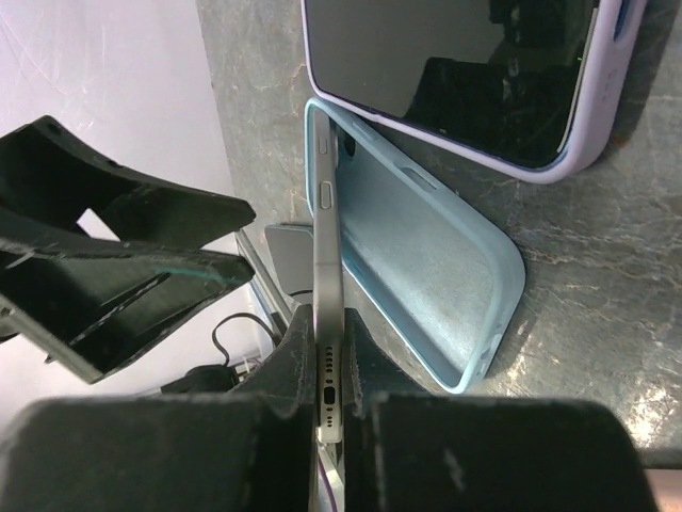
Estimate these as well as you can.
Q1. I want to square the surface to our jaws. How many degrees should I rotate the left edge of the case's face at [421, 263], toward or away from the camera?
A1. Turn it toward the camera by 64°.

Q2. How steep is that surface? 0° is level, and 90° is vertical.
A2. 1°.

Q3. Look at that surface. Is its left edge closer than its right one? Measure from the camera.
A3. No.

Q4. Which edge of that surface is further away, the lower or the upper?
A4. The lower edge.

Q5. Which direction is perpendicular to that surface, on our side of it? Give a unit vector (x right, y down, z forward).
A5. [-0.89, 0.27, -0.36]

